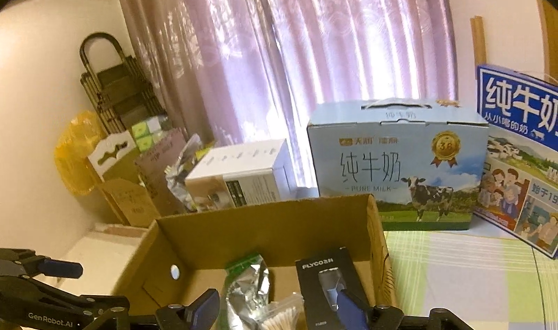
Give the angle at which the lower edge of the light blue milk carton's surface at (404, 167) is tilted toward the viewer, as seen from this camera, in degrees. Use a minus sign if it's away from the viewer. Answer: -30
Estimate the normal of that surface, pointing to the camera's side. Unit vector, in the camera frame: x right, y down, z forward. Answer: (-0.25, 0.49, -0.84)
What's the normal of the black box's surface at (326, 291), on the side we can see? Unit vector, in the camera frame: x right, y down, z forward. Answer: (-0.24, -0.87, -0.43)
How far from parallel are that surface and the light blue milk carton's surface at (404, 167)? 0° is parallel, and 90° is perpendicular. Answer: 90 degrees.
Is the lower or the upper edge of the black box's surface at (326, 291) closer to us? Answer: Lower.
